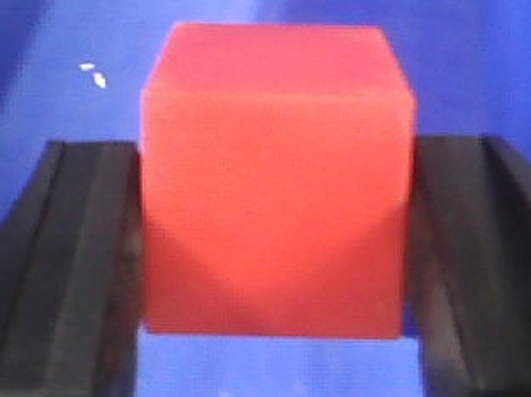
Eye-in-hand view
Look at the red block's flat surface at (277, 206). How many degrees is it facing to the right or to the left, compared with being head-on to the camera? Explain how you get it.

Normal (right, down, forward): [0.01, 0.48, -0.88]
Result: Right by 1 degree

